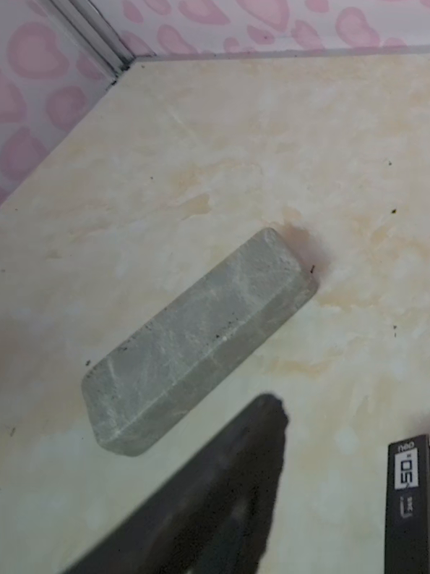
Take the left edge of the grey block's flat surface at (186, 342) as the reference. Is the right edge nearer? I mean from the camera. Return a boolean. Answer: true
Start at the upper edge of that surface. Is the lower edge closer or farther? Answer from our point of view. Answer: closer
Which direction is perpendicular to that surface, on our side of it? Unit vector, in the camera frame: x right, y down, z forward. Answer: x=-0.55, y=-0.47, z=-0.69
